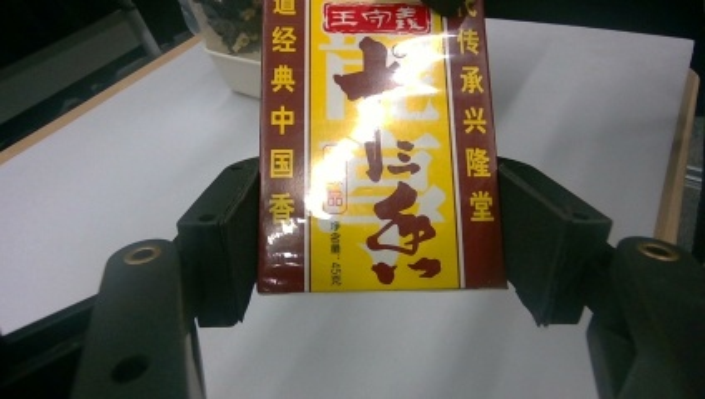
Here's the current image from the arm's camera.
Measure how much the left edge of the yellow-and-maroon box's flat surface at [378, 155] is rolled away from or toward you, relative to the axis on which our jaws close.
2 deg toward

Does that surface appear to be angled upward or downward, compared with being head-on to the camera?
Up

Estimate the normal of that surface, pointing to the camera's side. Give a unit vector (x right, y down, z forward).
(0.04, -0.16, -0.99)

